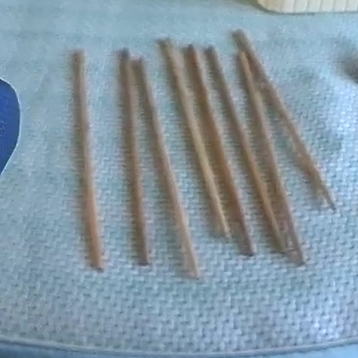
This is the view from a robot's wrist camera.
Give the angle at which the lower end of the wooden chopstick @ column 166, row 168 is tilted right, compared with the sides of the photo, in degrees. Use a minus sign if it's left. 15
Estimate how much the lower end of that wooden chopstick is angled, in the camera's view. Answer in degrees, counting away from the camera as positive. -41
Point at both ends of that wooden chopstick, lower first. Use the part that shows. column 197, row 278 and column 138, row 56
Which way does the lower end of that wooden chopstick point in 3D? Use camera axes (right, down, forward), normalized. x=0.21, y=0.76, z=-0.61
